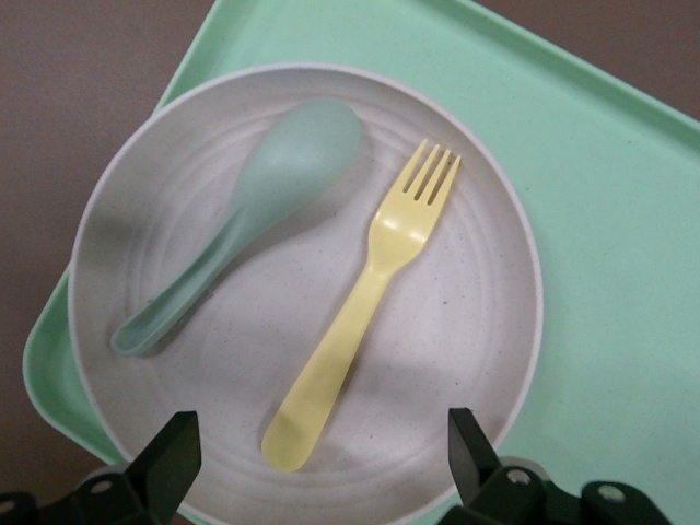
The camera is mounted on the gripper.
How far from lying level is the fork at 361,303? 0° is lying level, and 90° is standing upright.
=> 0°
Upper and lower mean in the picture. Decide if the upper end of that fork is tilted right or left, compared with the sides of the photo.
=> Right
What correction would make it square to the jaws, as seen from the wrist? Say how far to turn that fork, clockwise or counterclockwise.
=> Turn it counterclockwise by 28°
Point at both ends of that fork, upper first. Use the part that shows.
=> 441,146 and 275,469
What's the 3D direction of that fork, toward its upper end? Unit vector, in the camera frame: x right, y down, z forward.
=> (0.46, -0.89, -0.03)
